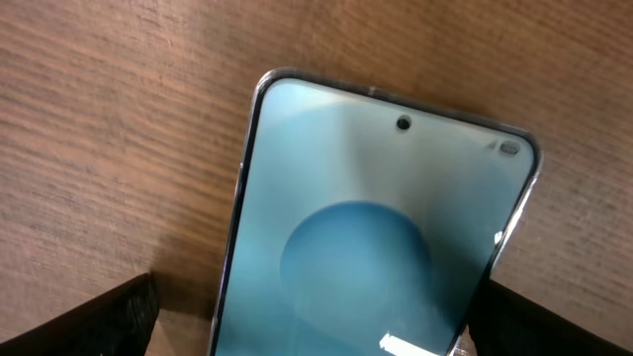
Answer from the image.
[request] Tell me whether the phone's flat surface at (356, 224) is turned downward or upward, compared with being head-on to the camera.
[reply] Down.
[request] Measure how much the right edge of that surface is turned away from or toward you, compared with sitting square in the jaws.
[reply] 4° toward.
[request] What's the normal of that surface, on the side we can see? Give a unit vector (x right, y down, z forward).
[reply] [-0.07, 0.26, -0.96]
